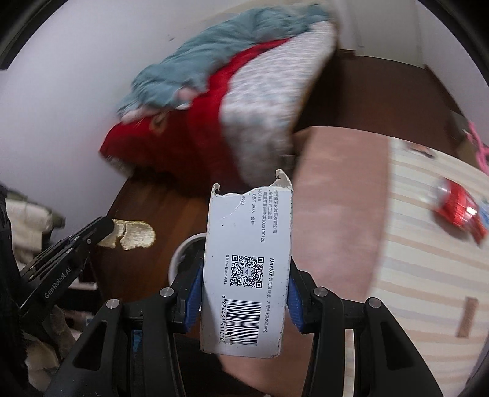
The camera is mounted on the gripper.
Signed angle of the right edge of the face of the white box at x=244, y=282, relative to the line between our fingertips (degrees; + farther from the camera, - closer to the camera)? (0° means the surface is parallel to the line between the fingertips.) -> -5
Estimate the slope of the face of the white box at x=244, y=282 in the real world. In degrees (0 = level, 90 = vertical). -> 24°
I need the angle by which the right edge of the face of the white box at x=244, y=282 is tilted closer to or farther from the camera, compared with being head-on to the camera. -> 5° closer to the camera
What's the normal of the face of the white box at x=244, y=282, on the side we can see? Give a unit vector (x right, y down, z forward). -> (-0.08, -0.31, -0.95)
